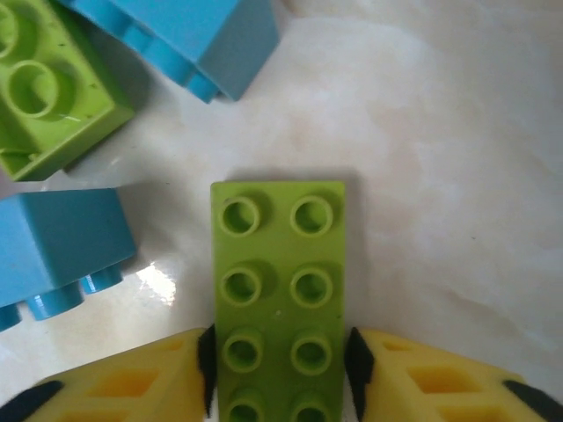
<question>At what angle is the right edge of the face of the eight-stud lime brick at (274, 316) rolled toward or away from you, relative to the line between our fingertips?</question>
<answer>toward by 3 deg</answer>
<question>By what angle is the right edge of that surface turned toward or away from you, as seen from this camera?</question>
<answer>toward by 4 deg</answer>
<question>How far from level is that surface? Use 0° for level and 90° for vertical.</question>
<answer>2 deg</answer>
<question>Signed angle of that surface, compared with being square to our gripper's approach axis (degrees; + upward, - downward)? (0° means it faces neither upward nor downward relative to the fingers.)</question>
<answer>21</answer>
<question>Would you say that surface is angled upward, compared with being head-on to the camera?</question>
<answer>no</answer>
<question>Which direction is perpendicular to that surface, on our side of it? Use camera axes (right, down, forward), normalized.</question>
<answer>x=-0.05, y=0.08, z=-1.00</answer>
